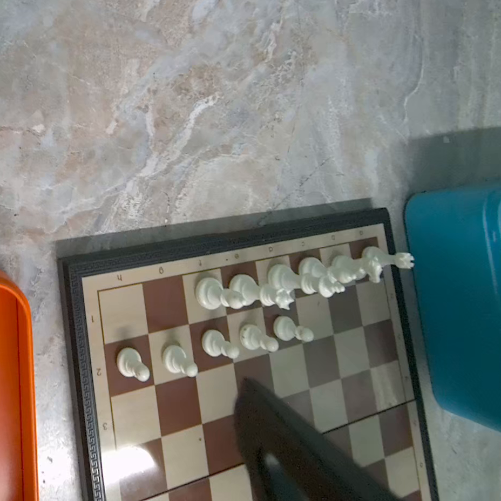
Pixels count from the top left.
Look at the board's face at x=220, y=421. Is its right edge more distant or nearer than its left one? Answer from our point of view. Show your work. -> Normal (right, down, forward): [0.68, 0.02, -0.74]
Result: more distant
